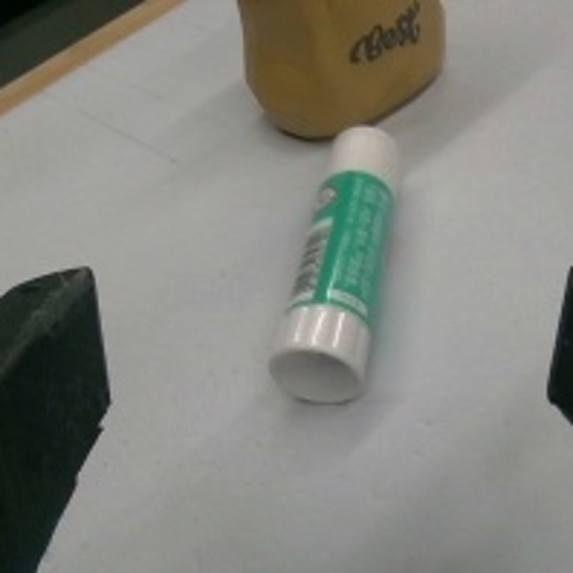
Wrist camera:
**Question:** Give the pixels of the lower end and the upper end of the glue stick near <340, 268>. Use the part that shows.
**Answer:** <312, 401> and <370, 127>

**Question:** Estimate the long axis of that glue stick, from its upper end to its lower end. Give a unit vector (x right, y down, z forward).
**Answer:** (-0.20, 0.74, -0.64)

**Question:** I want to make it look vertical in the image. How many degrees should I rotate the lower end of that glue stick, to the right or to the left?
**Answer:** Turn it right by 12 deg.

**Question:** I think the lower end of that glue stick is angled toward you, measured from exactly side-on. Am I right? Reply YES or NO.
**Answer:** YES

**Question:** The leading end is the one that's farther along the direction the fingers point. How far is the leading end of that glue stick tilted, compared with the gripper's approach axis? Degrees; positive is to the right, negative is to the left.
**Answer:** 14

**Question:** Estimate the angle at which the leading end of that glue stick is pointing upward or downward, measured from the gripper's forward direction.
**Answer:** Up by 37 deg.

